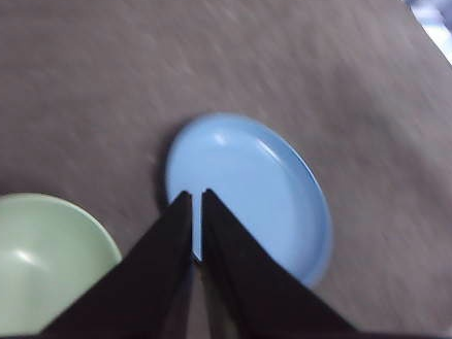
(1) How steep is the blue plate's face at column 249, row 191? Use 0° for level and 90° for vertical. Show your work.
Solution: Normal (right, down, forward): x=0.51, y=-0.43, z=-0.74
Up: x=0.51, y=-0.44, z=-0.74
Result: 1 deg
